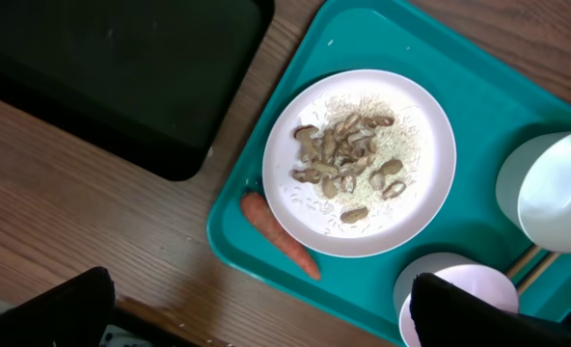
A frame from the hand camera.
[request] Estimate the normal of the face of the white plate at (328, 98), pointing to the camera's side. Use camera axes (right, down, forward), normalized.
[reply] (0.05, 0.28, -0.96)
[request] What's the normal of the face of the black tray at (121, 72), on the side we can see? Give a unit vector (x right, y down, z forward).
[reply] (0.06, 0.24, -0.97)
